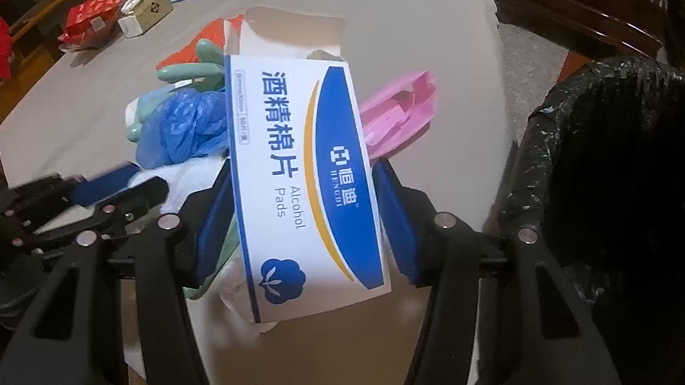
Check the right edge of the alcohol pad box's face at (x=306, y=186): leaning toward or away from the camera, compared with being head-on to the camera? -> away
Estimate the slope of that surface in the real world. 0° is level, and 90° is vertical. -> 44 deg
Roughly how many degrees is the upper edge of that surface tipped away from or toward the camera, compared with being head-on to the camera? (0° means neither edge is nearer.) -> away by 3 deg
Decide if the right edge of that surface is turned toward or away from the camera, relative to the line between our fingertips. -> away
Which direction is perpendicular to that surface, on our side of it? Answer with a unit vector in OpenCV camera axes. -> (0.44, -0.04, -0.90)
